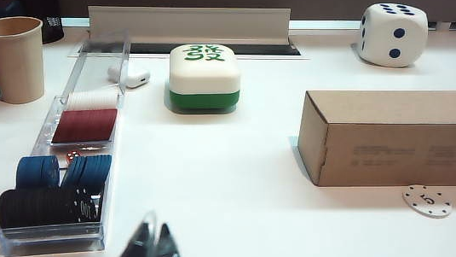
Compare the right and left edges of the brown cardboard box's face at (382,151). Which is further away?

right

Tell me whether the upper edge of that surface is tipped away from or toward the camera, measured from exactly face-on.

toward

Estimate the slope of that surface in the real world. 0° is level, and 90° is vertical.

88°

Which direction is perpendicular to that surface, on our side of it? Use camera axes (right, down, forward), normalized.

[0.10, 0.52, -0.85]

